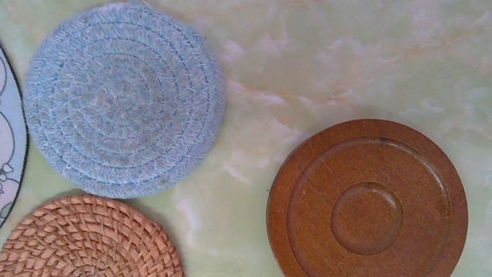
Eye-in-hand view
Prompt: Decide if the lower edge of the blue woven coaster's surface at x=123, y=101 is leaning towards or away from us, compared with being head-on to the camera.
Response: Towards.

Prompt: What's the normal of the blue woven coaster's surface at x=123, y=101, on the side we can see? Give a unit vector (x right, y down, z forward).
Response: [0.01, -0.11, -0.99]

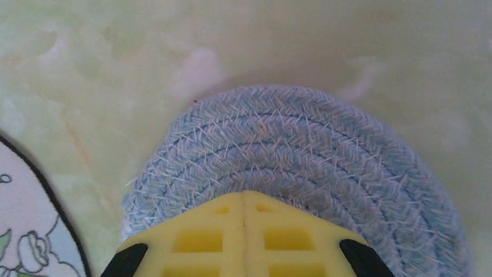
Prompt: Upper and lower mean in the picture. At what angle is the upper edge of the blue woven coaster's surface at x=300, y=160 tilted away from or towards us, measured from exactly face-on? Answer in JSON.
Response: {"direction": "towards", "degrees": 12}

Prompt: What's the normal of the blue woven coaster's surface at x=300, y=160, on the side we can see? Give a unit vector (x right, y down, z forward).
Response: [-0.20, 0.14, -0.97]

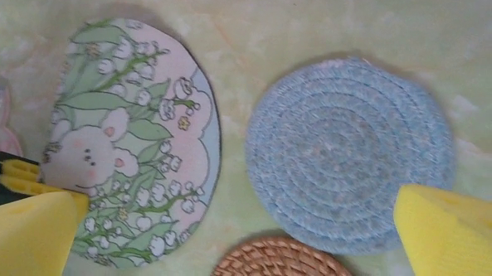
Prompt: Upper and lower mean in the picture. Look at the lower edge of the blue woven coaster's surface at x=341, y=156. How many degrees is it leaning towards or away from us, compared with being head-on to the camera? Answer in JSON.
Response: {"direction": "away", "degrees": 6}

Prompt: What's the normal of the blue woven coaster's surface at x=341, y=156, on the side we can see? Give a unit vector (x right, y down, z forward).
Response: [-0.33, 0.05, -0.94]

